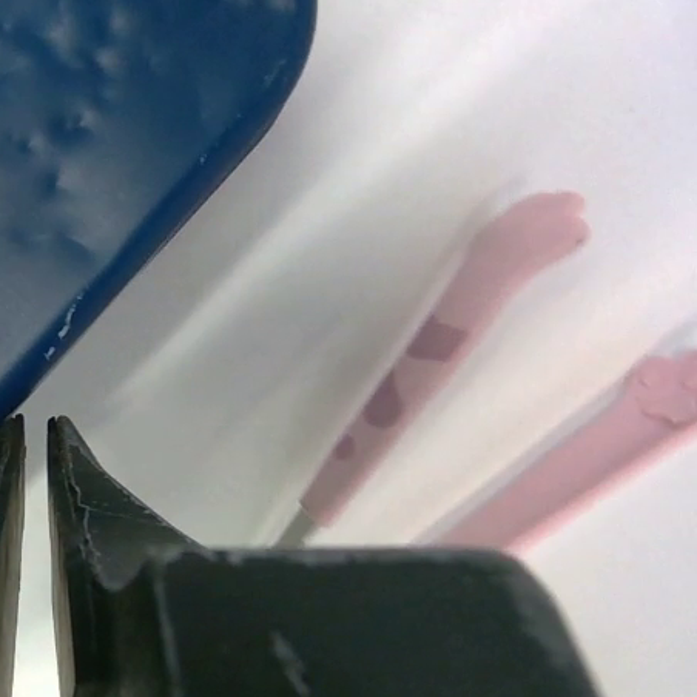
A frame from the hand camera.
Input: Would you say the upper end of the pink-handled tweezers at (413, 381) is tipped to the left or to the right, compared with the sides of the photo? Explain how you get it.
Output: Ends: upper (561, 187); lower (286, 547)
Result: Right.
